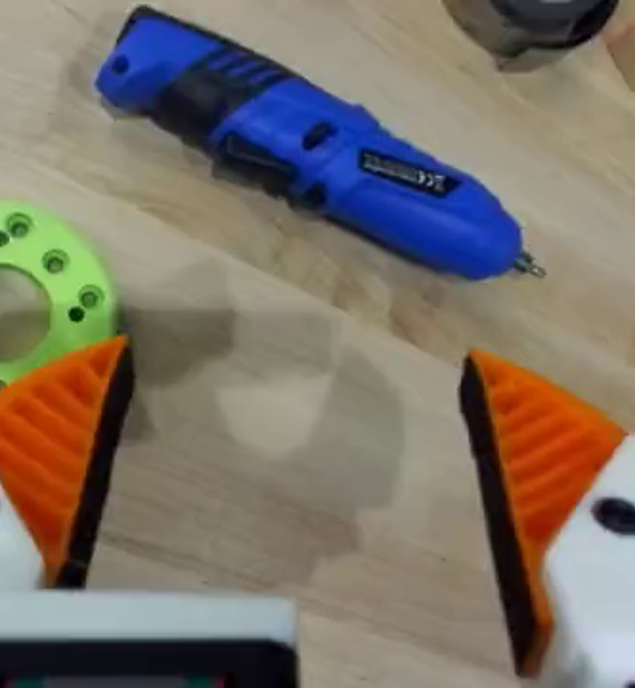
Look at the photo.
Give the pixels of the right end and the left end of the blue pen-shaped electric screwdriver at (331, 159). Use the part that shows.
(542, 275) and (113, 40)

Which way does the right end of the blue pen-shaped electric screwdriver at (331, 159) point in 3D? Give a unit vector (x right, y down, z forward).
(0.86, 0.41, 0.29)

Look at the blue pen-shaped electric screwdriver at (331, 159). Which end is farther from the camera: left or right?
Right.

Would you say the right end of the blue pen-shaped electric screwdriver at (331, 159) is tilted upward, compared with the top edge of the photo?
No.

